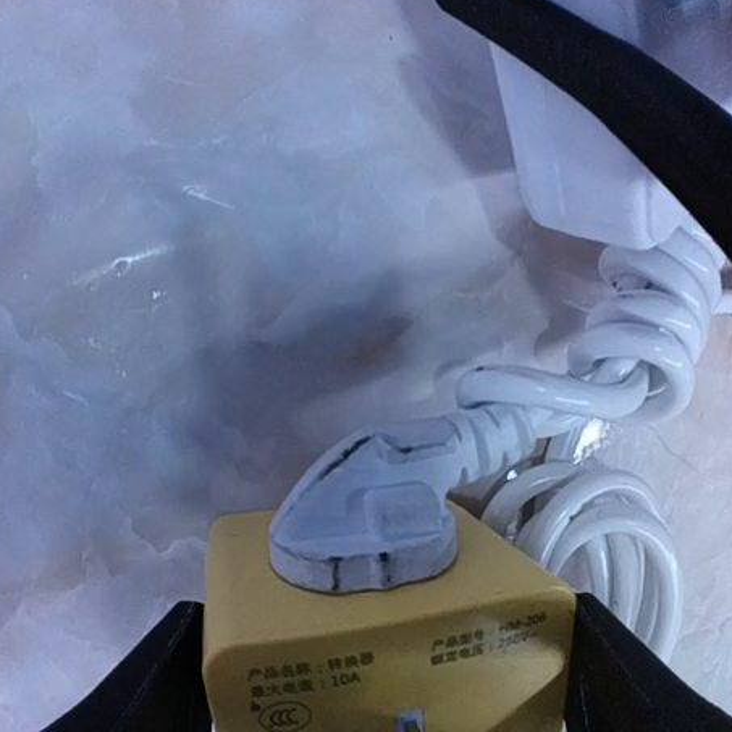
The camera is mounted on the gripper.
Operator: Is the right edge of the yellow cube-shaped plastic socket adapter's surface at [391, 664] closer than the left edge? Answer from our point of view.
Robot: No
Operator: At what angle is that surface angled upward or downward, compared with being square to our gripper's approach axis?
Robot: Up by 25 deg
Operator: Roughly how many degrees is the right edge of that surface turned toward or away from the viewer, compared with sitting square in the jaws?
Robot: Away by 10 deg
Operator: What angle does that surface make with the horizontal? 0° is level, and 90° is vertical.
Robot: 7 deg
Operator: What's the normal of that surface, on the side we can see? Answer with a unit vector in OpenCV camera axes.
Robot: (0.16, 0.04, -0.99)
